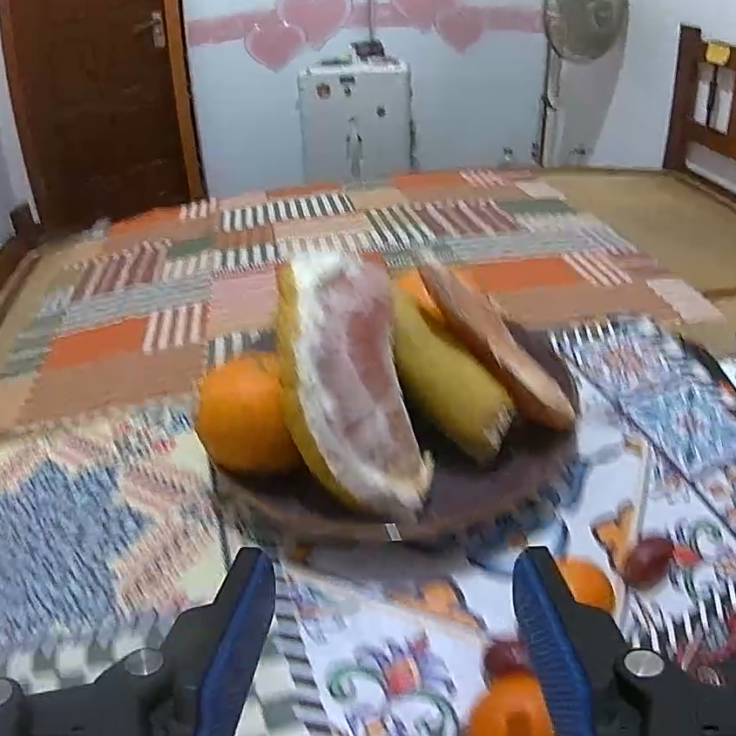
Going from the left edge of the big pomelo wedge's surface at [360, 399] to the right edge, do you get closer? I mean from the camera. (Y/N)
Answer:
N
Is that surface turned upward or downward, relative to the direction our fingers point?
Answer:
Up.
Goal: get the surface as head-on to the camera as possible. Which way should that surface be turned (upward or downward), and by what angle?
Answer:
Turn it down by 14°.
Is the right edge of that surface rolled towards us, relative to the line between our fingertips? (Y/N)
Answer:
N
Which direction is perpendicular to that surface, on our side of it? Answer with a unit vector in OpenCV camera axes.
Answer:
x=0.52, y=-0.26, z=-0.81
